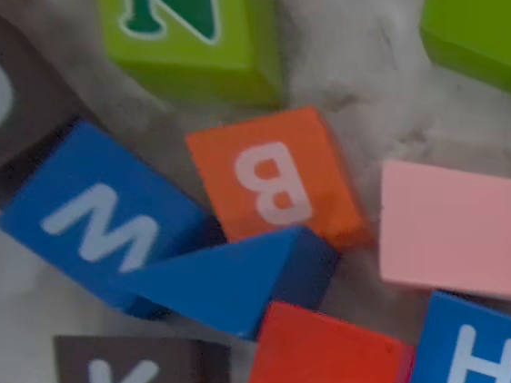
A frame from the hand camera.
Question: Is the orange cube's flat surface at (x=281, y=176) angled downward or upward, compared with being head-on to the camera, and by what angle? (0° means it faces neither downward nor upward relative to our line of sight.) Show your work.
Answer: Normal (right, down, forward): x=-0.35, y=-0.26, z=-0.90
Result: 17 degrees upward.

